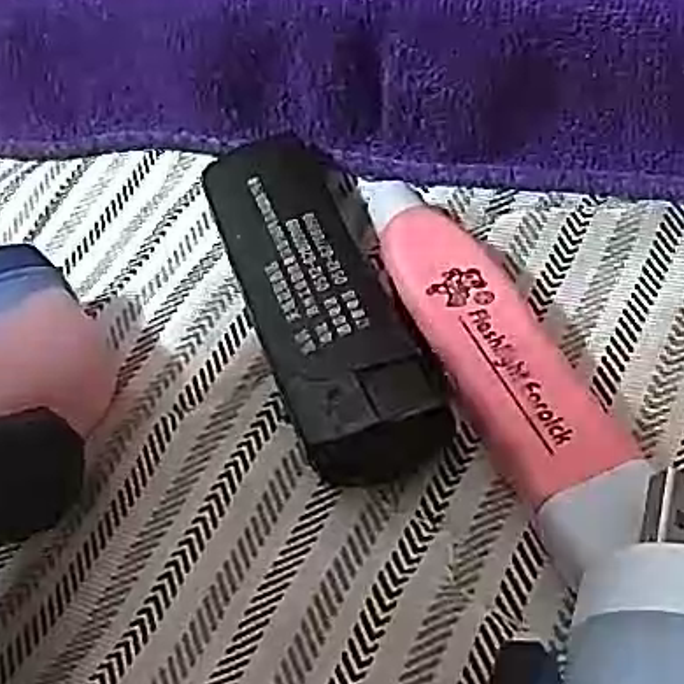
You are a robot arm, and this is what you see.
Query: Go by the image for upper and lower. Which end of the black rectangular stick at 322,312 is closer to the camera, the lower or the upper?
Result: Lower
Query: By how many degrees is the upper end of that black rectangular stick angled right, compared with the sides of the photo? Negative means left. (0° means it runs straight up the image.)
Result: -22
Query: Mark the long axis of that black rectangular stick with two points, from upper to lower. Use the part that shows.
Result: 255,139 and 395,483
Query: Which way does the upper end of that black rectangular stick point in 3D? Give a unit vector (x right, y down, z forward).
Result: (-0.27, -0.64, 0.72)
